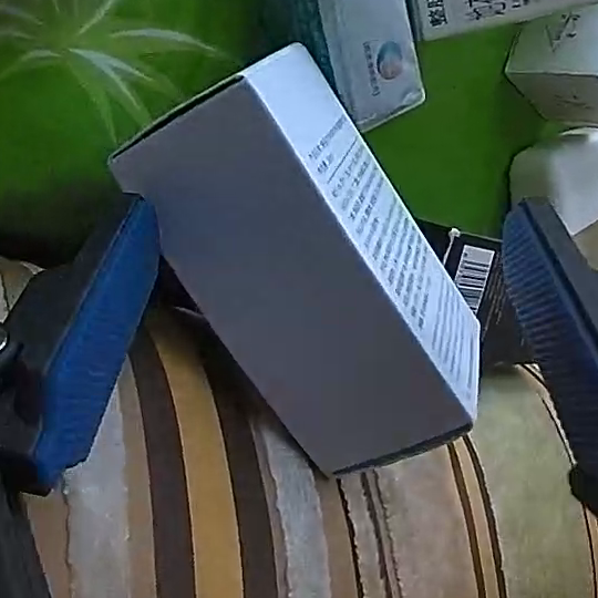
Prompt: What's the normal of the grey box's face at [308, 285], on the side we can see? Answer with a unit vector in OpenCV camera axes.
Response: (-0.18, 0.44, -0.88)

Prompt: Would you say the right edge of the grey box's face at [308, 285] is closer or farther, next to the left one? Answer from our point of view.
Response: Closer.

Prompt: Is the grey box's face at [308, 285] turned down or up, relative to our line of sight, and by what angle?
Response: 25 deg down.

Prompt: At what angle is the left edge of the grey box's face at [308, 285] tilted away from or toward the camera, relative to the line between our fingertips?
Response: 9 deg away.

